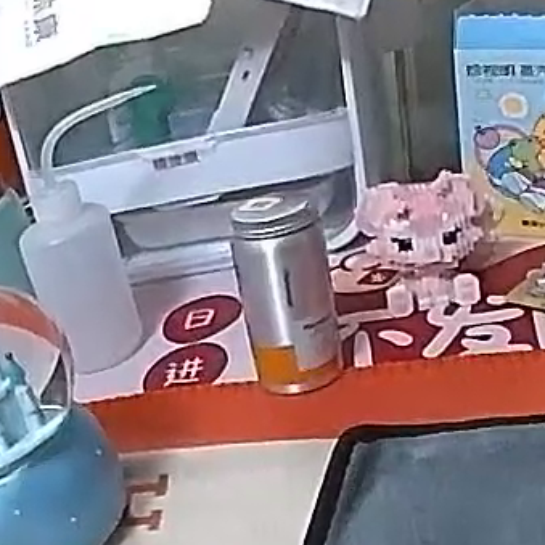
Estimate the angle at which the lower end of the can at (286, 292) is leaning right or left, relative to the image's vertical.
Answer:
9 degrees right
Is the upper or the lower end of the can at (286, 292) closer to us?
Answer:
upper
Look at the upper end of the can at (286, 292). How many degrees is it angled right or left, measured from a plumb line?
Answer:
2 degrees right
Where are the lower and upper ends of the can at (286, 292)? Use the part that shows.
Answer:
(302, 392) and (271, 192)
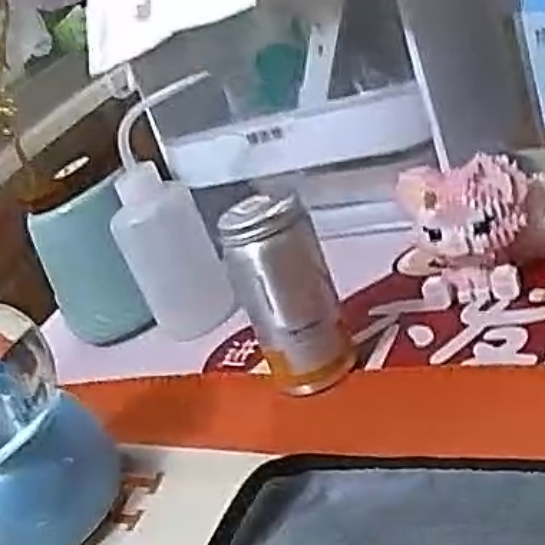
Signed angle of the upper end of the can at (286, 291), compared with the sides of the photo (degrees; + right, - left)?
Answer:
-23
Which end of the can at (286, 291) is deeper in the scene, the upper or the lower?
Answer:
lower
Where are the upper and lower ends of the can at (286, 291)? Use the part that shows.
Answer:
(246, 196) and (328, 386)
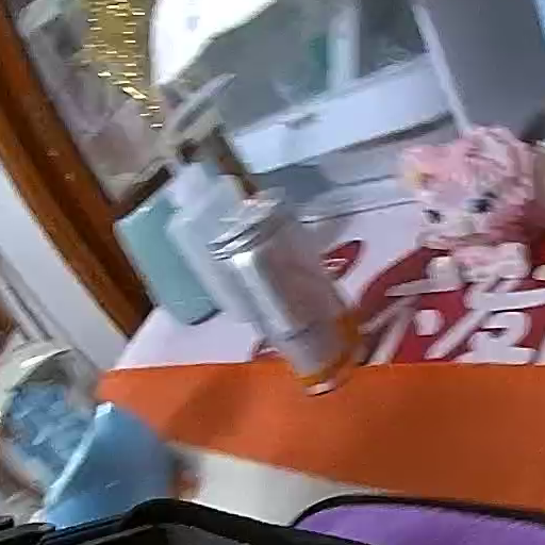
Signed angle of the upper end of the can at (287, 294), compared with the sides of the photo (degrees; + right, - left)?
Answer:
-30
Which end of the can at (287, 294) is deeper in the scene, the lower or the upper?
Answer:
lower
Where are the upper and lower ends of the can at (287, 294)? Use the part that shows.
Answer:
(239, 205) and (340, 381)
